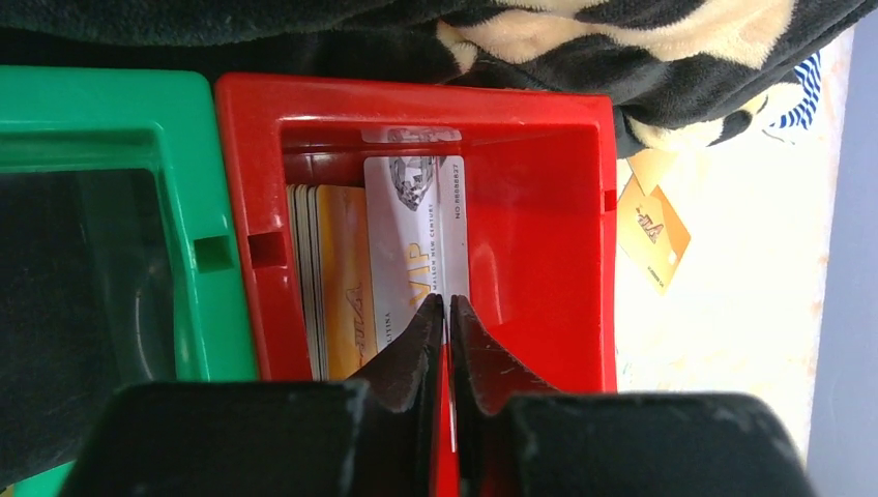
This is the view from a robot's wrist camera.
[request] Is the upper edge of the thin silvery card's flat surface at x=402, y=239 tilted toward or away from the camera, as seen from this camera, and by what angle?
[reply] Toward the camera by 5 degrees.
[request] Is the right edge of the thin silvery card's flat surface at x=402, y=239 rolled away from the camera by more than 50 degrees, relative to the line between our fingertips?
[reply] No.
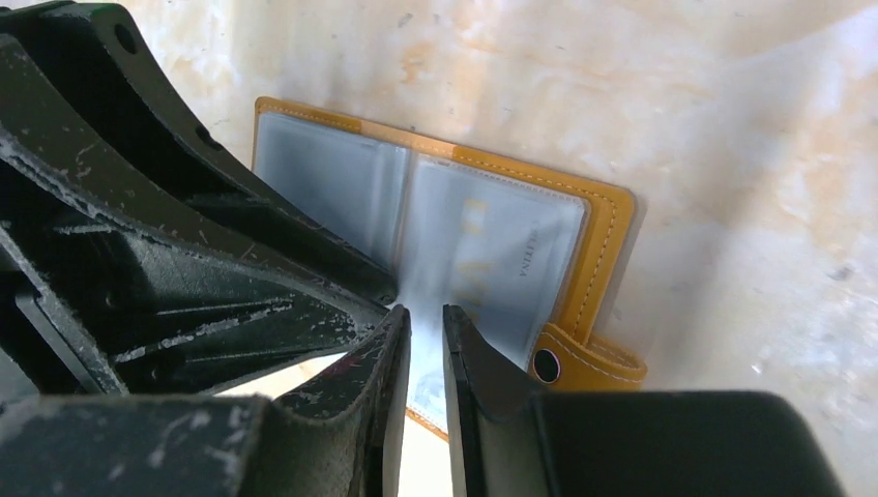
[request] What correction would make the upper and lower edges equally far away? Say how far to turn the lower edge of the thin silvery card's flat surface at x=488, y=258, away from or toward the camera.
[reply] Turn it toward the camera by 9 degrees.
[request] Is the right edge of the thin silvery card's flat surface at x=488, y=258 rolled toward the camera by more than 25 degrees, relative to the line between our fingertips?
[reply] Yes.
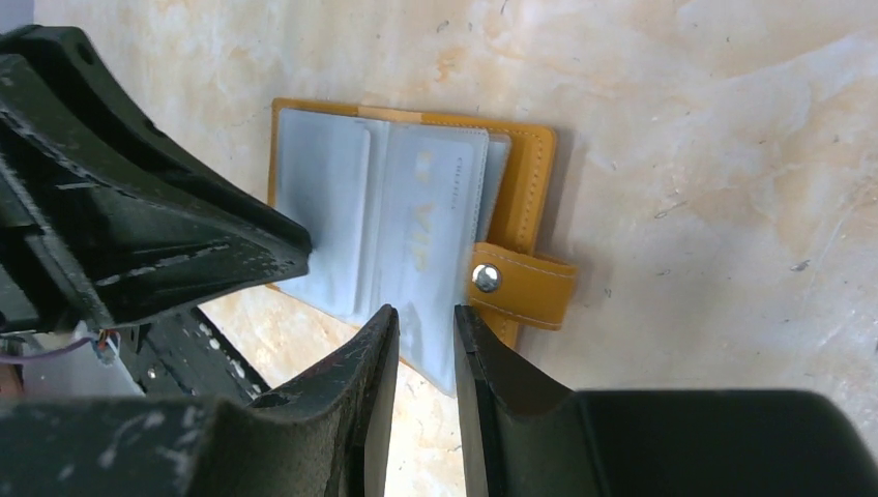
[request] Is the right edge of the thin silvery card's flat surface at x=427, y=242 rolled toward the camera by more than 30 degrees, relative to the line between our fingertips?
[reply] Yes.
